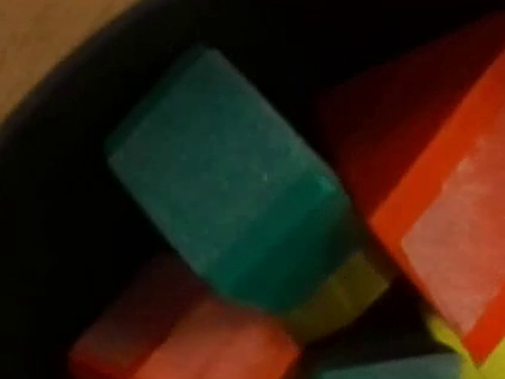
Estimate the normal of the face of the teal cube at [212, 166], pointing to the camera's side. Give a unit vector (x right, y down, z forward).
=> [-0.10, -0.05, -0.99]
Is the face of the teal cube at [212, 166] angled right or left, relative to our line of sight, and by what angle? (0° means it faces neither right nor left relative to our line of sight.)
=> left by 8 degrees
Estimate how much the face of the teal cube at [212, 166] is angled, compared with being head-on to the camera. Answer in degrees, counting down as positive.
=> -4
